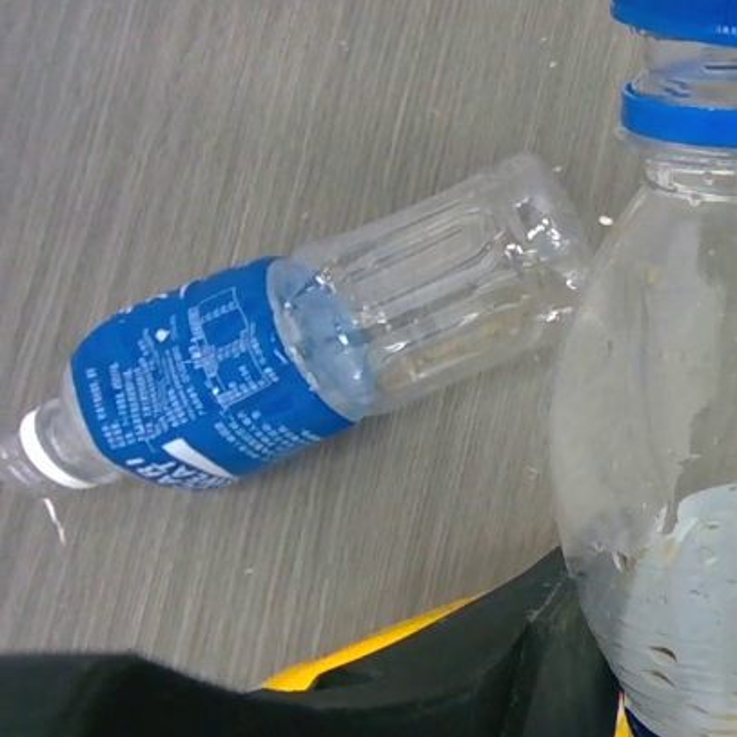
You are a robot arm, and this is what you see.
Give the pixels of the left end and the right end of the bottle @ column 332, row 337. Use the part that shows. column 0, row 479 and column 583, row 229
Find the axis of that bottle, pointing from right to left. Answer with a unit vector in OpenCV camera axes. [-0.85, 0.42, 0.32]
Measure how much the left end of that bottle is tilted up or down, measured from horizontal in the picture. 23 degrees down.
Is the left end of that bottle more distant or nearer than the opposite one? More distant.
